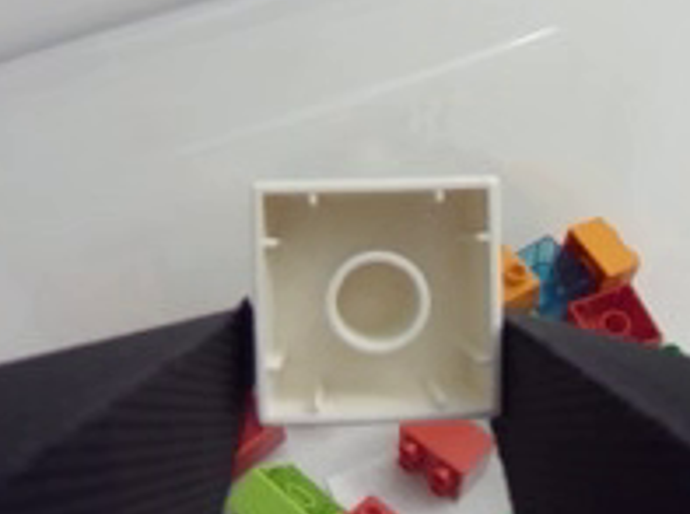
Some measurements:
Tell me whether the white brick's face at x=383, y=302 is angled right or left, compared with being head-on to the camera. Right
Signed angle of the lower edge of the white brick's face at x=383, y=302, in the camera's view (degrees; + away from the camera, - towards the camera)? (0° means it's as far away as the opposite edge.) 3
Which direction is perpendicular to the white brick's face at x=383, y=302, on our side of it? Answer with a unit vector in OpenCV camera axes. (0.12, 0.00, -0.99)
